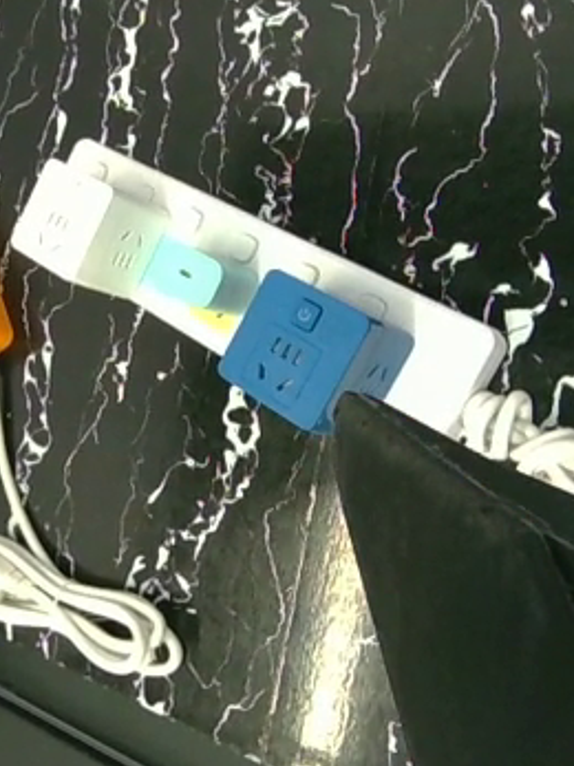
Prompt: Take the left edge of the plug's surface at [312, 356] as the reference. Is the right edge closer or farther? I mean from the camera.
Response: closer

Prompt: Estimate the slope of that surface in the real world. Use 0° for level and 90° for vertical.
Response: 1 degree

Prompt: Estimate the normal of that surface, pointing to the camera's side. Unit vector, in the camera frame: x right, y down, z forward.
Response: [-0.44, -0.11, -0.89]

